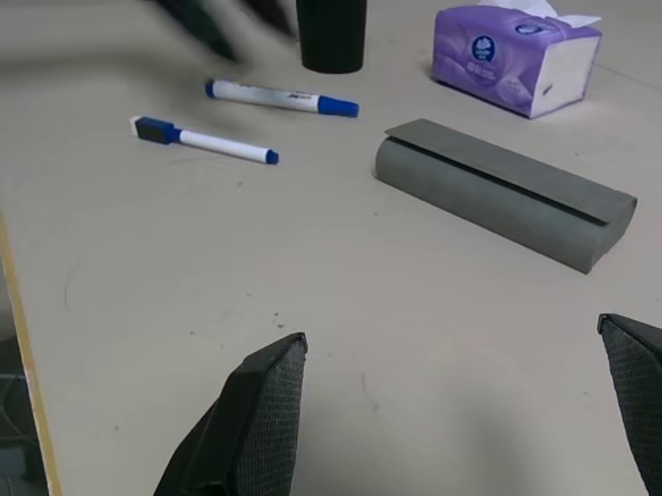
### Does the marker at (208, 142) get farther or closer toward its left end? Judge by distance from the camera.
farther

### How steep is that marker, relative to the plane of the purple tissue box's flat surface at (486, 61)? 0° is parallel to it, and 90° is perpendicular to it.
28 deg

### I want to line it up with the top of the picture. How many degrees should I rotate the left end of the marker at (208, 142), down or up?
turn it down by 13 deg

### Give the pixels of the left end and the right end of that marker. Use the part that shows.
(130, 124) and (278, 159)

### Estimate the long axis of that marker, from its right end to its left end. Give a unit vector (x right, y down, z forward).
(-0.92, -0.23, 0.32)

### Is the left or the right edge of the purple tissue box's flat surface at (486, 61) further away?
left

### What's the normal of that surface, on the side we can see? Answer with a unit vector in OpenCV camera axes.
(-0.78, 0.34, -0.52)

